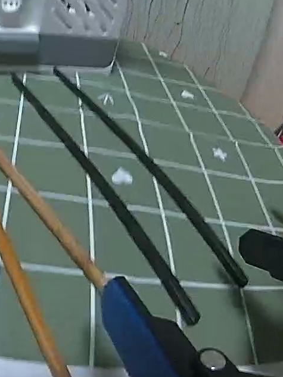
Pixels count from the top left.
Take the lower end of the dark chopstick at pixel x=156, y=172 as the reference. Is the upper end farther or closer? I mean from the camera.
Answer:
Farther
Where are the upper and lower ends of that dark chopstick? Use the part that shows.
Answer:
x=53, y=68 and x=245, y=285
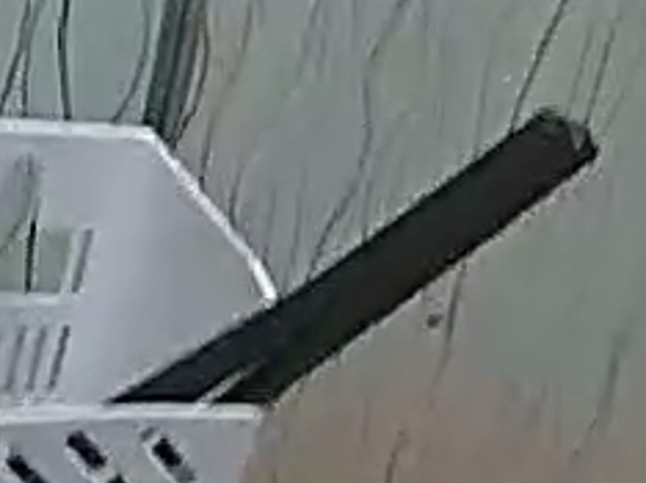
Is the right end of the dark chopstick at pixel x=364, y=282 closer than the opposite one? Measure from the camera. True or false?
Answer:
True
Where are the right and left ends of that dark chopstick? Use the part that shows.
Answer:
x=586, y=131 and x=138, y=431
